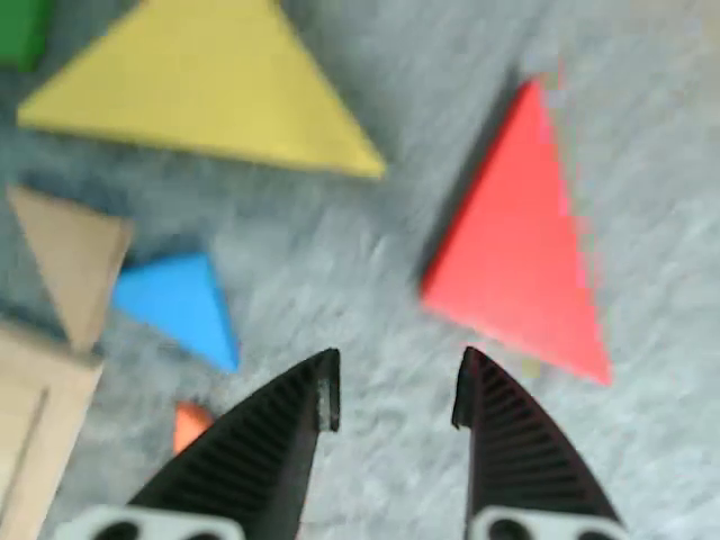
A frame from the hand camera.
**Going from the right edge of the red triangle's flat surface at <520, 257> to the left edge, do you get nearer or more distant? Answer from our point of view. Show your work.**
Normal (right, down, forward): (0.08, 0.19, -0.98)
Result: nearer

